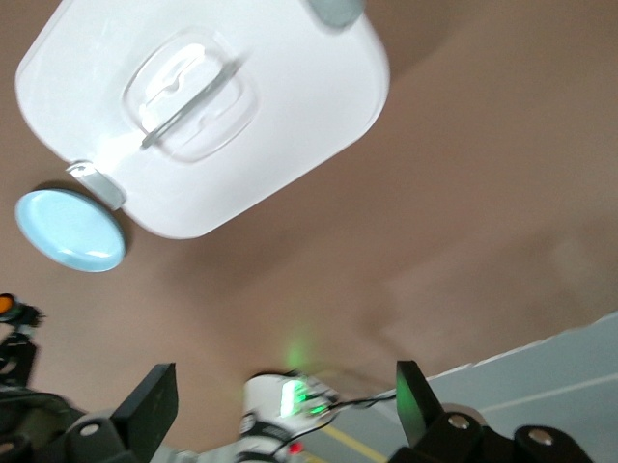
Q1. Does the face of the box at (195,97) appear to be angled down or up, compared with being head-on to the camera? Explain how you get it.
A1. Normal (right, down, forward): (-0.08, 0.64, -0.76)
Result: Down

